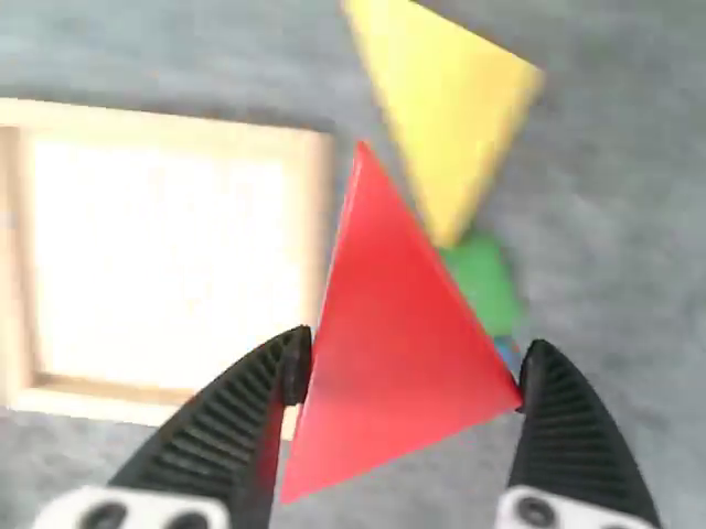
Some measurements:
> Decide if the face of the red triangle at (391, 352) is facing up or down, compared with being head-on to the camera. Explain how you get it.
Normal (right, down, forward): (-0.11, 0.41, -0.91)
Result: down
